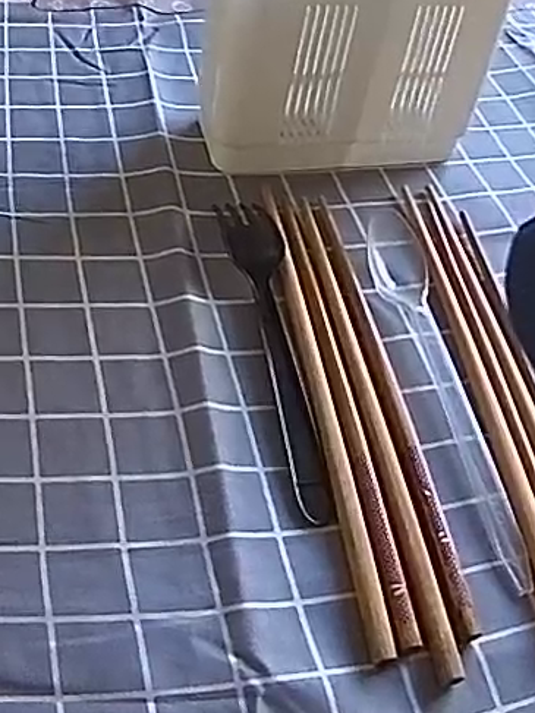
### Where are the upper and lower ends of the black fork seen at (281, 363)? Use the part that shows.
(244, 198) and (317, 526)

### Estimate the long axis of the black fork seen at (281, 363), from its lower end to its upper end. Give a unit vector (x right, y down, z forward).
x=-0.17, y=-0.80, z=0.57

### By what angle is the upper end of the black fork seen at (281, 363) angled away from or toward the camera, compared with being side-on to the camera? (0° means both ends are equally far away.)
Away from the camera by 36°

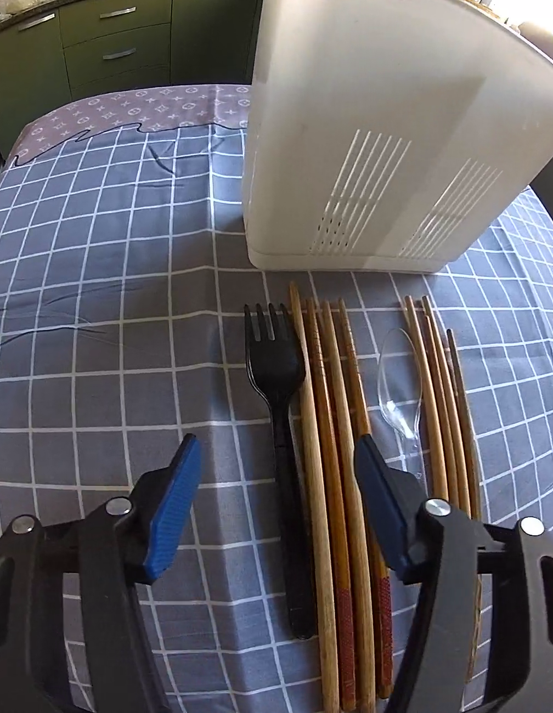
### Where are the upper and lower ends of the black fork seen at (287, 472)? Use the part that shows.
(269, 302) and (305, 638)

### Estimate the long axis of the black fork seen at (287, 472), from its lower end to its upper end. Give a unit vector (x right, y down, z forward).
x=-0.10, y=-0.94, z=0.34

